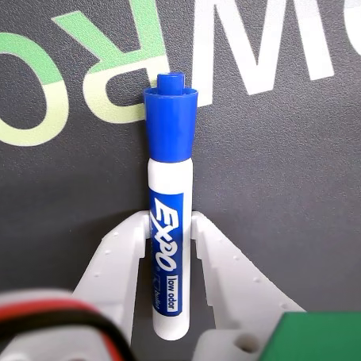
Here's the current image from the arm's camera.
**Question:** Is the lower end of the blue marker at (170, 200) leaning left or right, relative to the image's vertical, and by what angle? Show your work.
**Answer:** Ends: lower (170, 339); upper (170, 73)
Result: 0°

